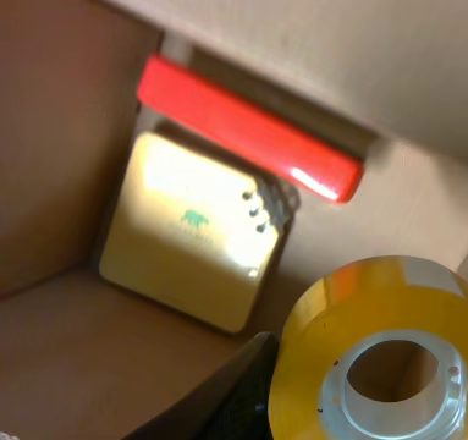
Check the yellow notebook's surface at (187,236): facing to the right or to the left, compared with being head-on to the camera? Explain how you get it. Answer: Normal (right, down, forward): [-0.38, 0.21, -0.90]
Result: to the left
